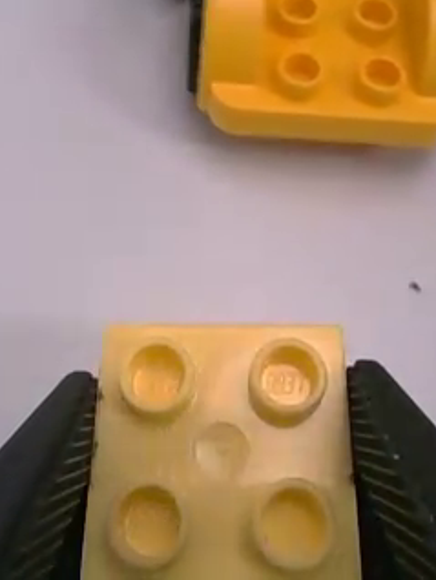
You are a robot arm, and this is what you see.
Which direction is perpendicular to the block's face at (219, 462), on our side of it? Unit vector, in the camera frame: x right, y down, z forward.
x=-0.02, y=-0.33, z=-0.94
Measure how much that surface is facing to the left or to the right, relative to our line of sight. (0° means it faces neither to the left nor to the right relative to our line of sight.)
left by 1°
